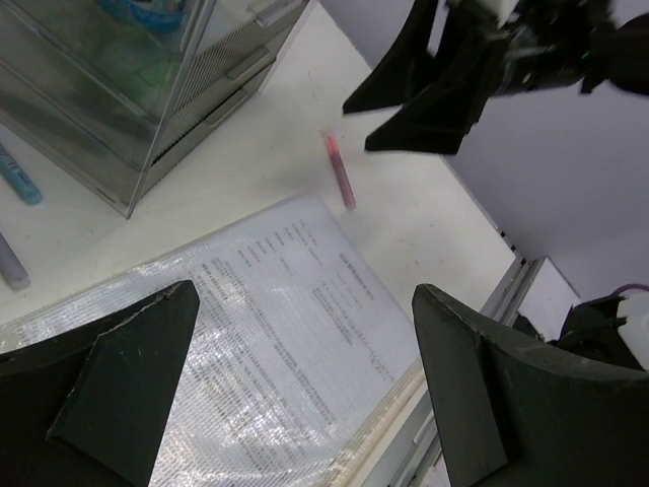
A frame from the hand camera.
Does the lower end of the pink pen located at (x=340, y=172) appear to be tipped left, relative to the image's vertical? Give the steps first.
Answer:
Ends: lower (x=352, y=210); upper (x=328, y=134)
Result: nope
